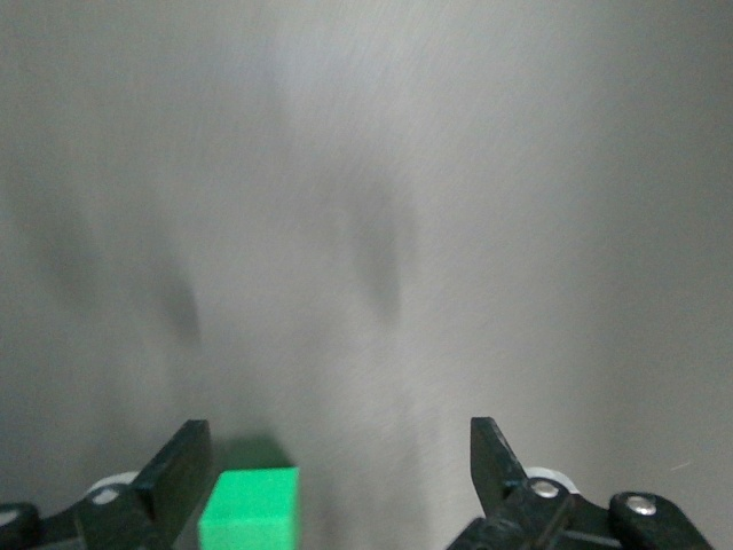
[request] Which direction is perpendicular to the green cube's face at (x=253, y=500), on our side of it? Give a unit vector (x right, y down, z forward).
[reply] (0.06, -0.98, -0.17)
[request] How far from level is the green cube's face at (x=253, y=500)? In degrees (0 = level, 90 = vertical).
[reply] 89°
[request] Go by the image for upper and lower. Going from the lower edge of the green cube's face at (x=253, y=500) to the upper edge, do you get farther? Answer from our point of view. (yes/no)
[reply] Yes
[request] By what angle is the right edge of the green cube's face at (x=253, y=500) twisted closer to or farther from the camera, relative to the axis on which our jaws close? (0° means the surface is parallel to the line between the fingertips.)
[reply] 5° farther
